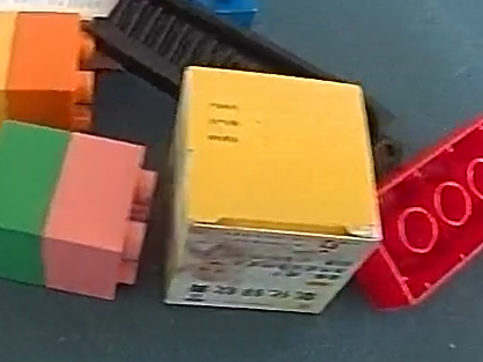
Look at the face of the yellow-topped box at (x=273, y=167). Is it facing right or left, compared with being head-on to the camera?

Right.

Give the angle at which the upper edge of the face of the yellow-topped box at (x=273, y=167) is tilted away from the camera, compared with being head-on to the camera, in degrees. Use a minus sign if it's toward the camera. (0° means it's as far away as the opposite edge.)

31

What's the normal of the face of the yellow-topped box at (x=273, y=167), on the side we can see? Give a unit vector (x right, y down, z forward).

[0.19, -0.49, -0.85]

